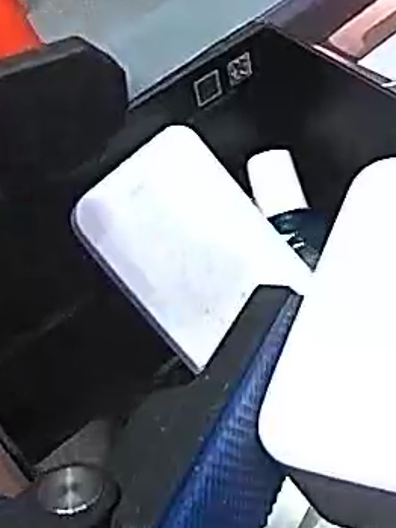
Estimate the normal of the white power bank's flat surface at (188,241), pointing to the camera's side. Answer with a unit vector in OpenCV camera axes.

x=0.19, y=-0.20, z=-0.96

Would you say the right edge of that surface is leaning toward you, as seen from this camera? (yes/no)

No.

